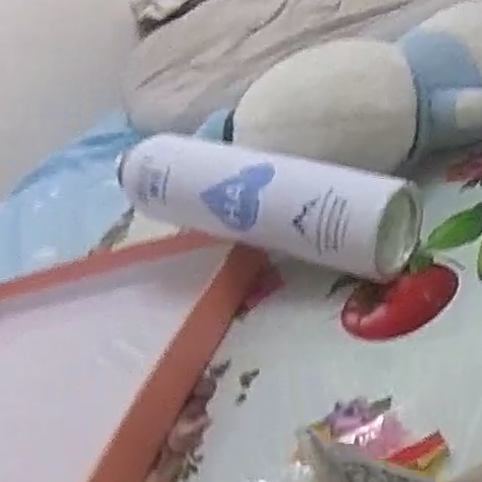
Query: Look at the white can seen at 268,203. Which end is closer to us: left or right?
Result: Right.
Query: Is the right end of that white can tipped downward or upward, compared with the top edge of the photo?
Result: Down.
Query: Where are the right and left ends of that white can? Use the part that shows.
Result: 417,243 and 118,168
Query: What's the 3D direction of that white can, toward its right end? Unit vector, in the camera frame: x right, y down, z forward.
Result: (0.77, 0.23, -0.60)
